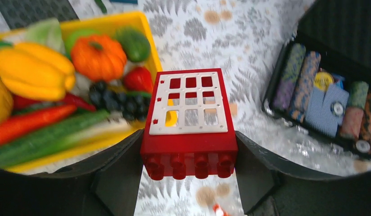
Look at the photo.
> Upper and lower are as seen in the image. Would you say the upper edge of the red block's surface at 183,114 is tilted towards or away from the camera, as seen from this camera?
Away.
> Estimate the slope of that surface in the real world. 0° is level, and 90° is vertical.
33°.
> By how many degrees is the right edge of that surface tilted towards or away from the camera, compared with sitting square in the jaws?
3° towards.
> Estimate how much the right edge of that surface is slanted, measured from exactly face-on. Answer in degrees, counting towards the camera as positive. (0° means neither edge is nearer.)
6
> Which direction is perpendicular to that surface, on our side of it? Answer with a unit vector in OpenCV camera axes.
[-0.07, -0.67, -0.74]
